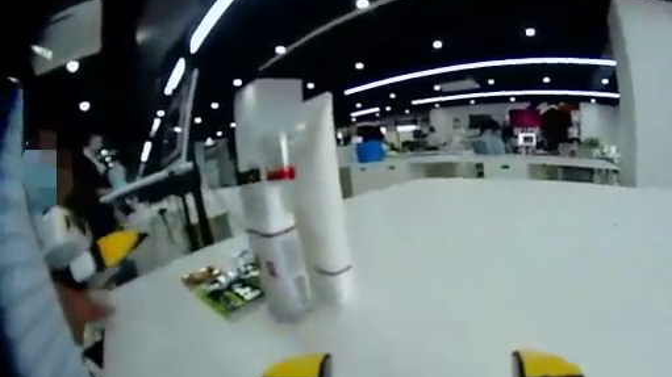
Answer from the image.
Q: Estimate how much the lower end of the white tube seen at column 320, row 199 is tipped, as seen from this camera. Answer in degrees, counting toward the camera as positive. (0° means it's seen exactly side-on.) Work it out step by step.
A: Ends: lower column 334, row 304; upper column 315, row 94
Axis, upper to lower (right, down, forward): [0.08, 0.99, 0.12]
Result: -10
